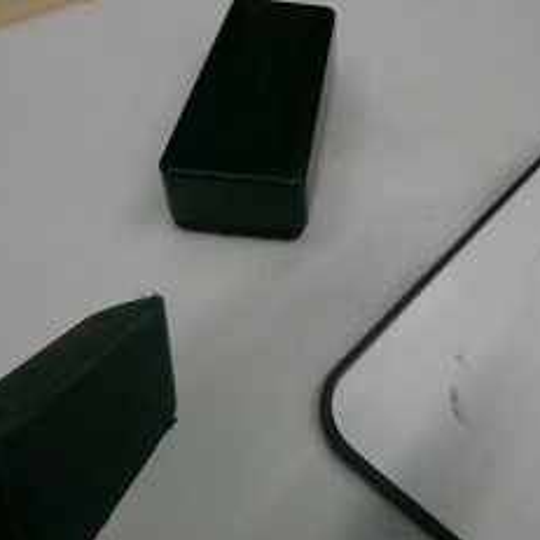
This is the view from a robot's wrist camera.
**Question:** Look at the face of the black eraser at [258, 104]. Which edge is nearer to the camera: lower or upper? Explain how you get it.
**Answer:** Normal (right, down, forward): x=-0.08, y=-0.59, z=-0.81
Result: lower

